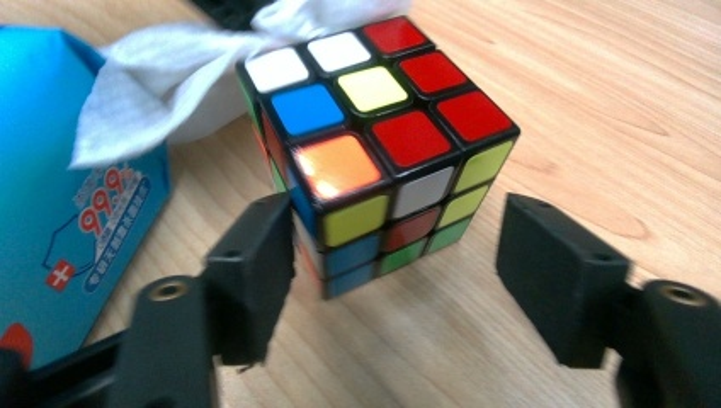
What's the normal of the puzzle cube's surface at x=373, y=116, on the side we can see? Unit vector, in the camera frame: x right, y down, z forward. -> (0.04, -0.53, -0.85)
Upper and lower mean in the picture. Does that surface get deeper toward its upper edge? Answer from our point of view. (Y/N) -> Y
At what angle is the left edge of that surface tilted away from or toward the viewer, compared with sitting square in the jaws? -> 2° toward the viewer
